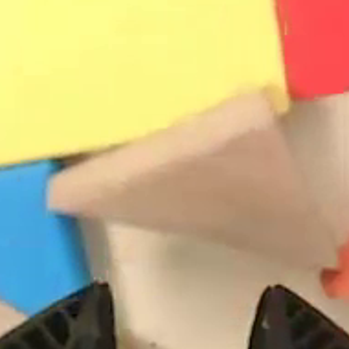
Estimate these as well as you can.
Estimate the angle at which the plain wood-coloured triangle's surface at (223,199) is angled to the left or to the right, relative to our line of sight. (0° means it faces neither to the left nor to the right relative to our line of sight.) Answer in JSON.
{"direction": "right", "degrees": 3}
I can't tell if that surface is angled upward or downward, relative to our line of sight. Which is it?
down
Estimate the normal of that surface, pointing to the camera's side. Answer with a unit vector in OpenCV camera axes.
x=-0.01, y=0.60, z=-0.80
